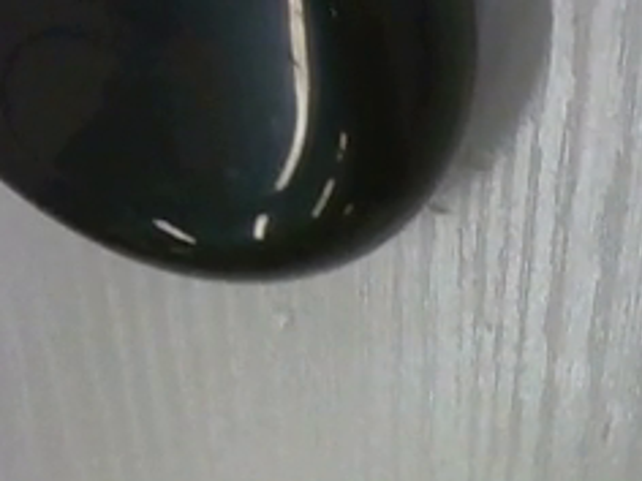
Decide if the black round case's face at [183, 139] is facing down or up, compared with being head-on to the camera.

down

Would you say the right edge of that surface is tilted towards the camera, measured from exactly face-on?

yep

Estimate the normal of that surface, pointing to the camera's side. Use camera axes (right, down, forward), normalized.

x=-0.43, y=0.31, z=-0.85

